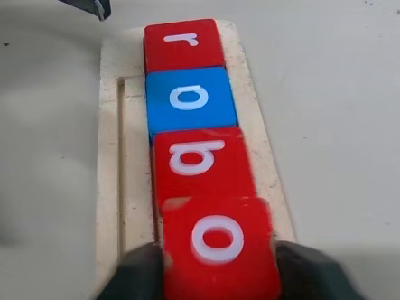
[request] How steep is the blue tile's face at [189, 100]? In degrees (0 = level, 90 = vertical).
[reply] 1°.
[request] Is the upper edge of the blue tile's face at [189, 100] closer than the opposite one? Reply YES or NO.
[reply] NO
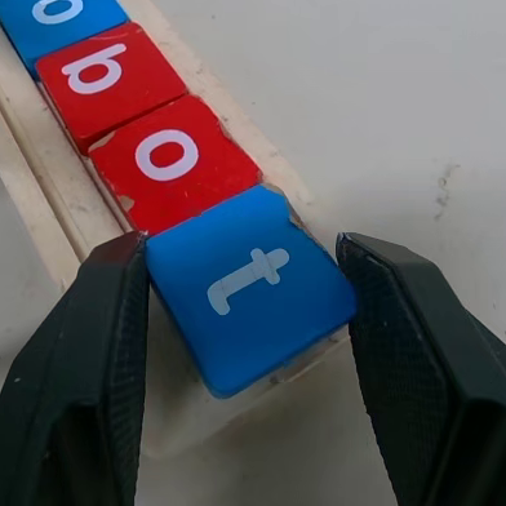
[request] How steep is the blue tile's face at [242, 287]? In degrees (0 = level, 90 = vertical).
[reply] 6°.
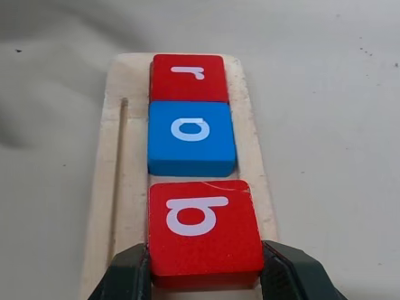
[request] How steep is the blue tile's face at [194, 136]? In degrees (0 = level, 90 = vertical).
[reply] 2°.
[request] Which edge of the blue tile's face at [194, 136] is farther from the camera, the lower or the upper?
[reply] Upper.
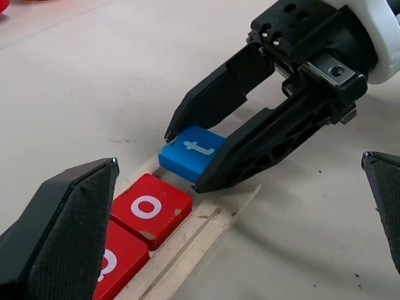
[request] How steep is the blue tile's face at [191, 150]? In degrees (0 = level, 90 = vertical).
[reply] 4°.
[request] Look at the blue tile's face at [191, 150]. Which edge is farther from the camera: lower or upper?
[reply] Upper.
